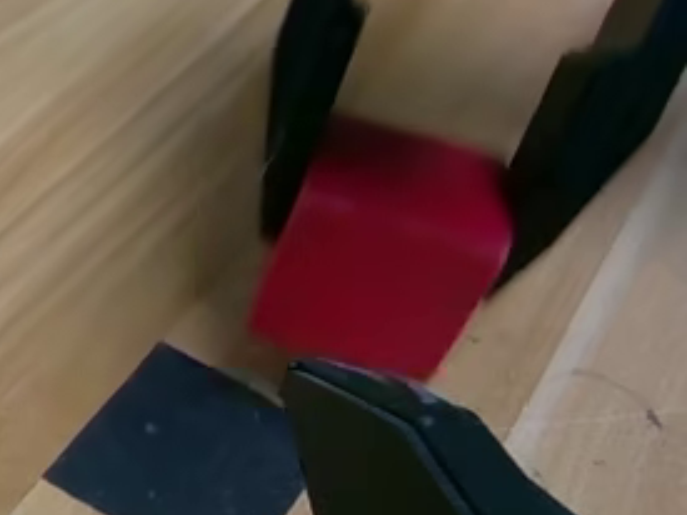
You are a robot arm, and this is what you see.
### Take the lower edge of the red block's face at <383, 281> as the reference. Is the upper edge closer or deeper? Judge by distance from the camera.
Closer.

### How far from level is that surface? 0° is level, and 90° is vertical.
86 degrees.

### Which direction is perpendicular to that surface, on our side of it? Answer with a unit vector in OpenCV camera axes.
x=-0.12, y=0.57, z=-0.81

